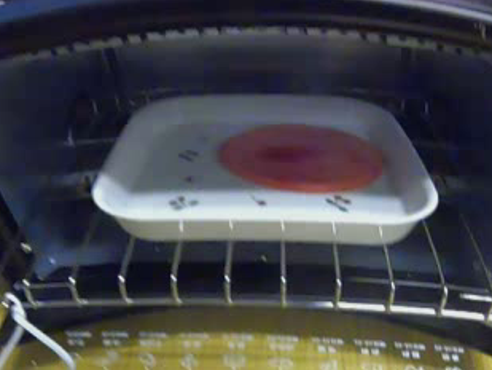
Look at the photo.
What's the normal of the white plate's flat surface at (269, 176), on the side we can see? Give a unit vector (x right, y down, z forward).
[-0.01, -0.81, -0.58]
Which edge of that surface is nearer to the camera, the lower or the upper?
the lower edge
